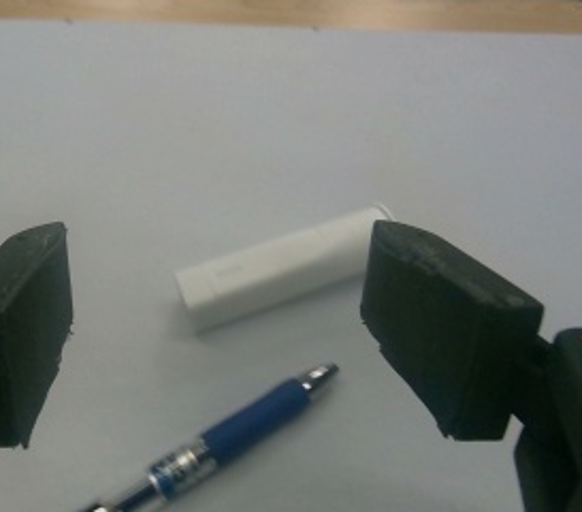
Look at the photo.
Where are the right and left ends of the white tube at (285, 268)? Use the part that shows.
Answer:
(395, 228) and (184, 305)
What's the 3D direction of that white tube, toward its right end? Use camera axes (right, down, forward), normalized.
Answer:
x=0.90, y=-0.34, z=0.28
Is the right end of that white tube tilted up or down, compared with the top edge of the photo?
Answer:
up
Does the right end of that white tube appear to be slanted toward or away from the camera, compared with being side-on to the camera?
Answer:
away from the camera
